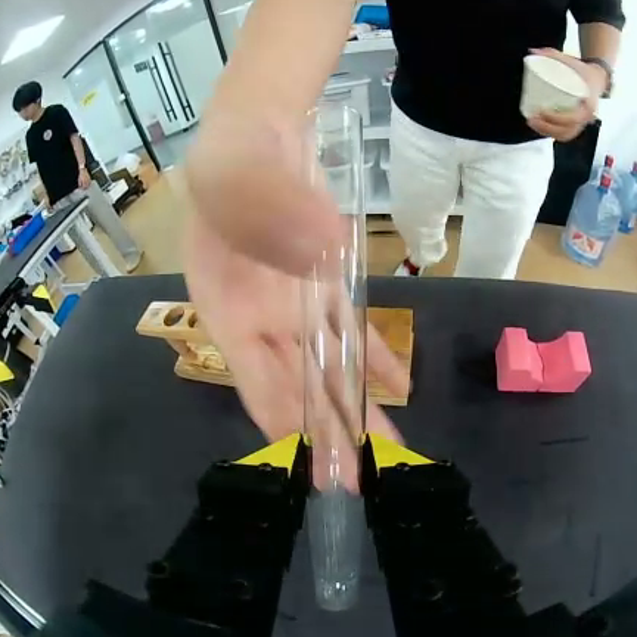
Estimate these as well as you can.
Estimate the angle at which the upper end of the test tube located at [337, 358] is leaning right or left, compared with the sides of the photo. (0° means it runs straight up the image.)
2 degrees right

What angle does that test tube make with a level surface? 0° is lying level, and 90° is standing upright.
32 degrees

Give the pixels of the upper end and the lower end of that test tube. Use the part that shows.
[345, 104] and [332, 609]

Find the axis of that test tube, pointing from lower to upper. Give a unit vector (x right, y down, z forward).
x=0.03, y=-0.99, z=0.10

